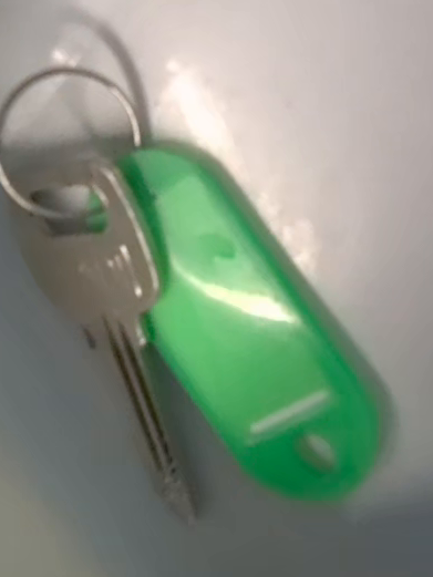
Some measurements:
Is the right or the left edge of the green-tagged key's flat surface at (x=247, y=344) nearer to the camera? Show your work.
Normal (right, down, forward): [-0.31, 0.45, -0.84]
Result: The right edge
